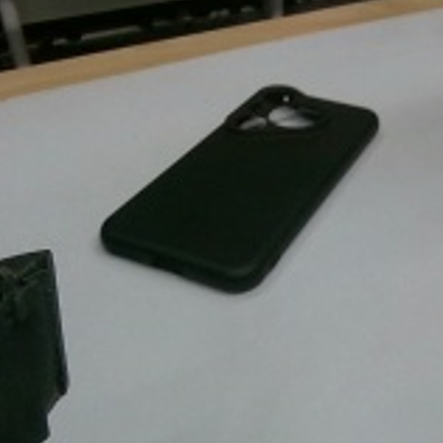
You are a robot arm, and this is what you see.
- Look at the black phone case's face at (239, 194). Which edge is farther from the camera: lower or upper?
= Upper.
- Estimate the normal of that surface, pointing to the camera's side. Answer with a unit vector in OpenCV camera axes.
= x=-0.06, y=-0.80, z=-0.60
